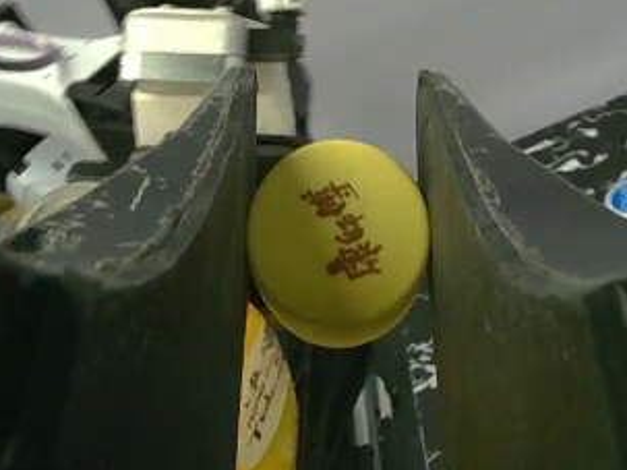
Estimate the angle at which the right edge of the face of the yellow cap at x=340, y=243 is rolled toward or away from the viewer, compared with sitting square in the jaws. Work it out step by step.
Normal (right, down, forward): (-0.04, -0.14, -0.99)
Line between the fingertips: (1.00, 0.00, -0.05)
Result: Away from the viewer by 1 deg
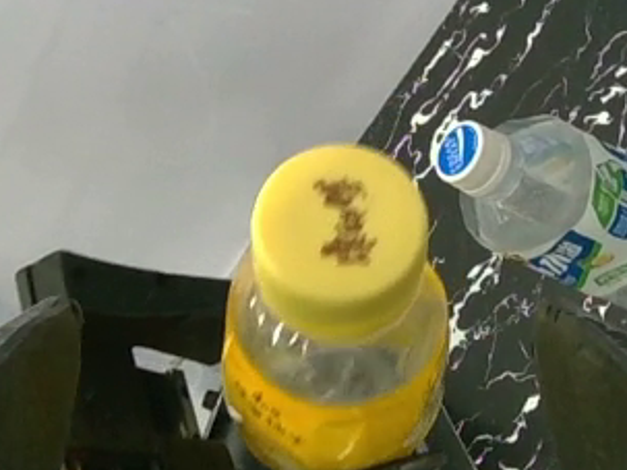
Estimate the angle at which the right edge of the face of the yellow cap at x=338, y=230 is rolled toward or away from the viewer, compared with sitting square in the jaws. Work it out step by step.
Normal (right, down, forward): (-0.11, -0.28, -0.95)
Line between the fingertips: (1.00, -0.01, -0.01)
Result: Toward the viewer by 6 deg
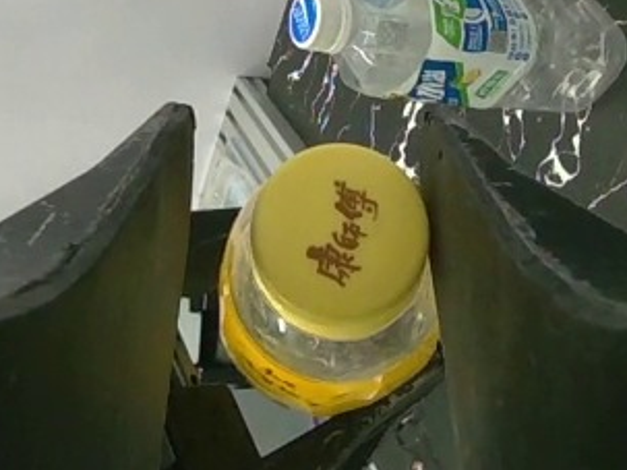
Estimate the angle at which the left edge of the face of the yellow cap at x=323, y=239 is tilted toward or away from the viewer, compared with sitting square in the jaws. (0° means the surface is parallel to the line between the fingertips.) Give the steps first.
Normal (right, down, forward): (-0.03, 0.02, -1.00)
Line between the fingertips: (1.00, -0.01, -0.01)
Result: Away from the viewer by 1 deg
